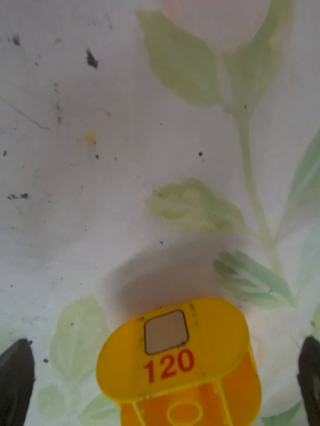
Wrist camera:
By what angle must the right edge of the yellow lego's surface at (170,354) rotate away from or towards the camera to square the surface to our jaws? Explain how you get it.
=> Normal (right, down, forward): x=-0.29, y=-0.86, z=-0.42
Line between the fingertips: x=1.00, y=0.01, z=-0.03
Result: turn it 17° away from the camera
